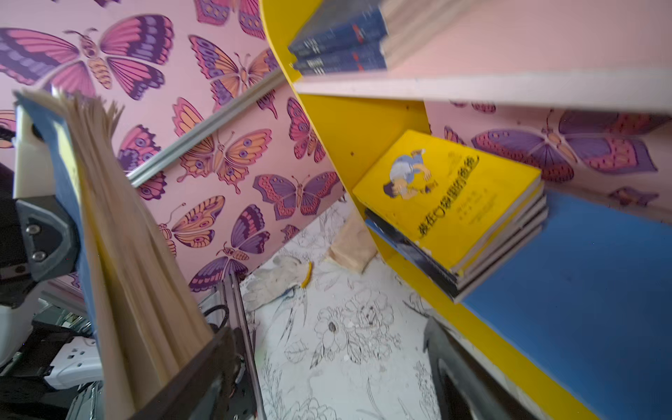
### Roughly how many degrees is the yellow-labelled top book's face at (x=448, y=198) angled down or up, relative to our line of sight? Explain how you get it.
Normal (right, down, forward): [-0.55, -0.55, -0.63]
Result: 37 deg up

